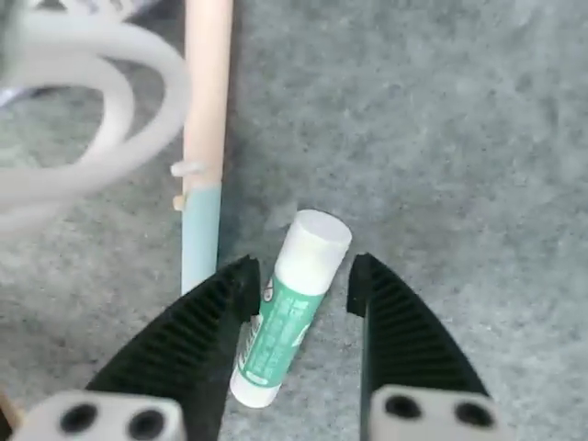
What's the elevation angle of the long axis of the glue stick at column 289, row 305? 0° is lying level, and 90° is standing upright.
2 degrees
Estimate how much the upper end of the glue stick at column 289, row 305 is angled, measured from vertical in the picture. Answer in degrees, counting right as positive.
24
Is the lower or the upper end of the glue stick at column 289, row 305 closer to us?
upper
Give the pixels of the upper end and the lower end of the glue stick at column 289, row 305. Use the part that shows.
column 329, row 214 and column 246, row 405
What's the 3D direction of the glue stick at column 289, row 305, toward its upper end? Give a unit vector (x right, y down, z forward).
x=0.34, y=-0.85, z=-0.41
